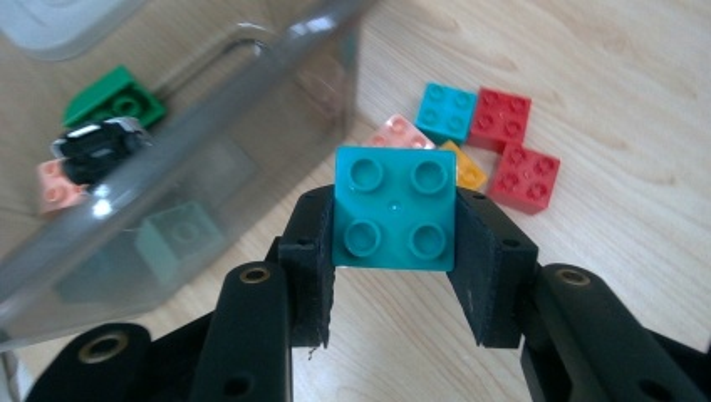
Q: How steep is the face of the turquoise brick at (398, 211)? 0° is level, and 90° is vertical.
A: 13°
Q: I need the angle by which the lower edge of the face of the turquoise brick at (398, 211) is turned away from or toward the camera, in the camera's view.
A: 0°
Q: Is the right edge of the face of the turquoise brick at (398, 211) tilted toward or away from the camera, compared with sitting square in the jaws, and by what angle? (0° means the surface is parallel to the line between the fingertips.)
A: 2° toward
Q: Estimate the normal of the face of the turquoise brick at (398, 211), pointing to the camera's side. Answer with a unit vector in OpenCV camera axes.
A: (-0.04, -0.03, -1.00)
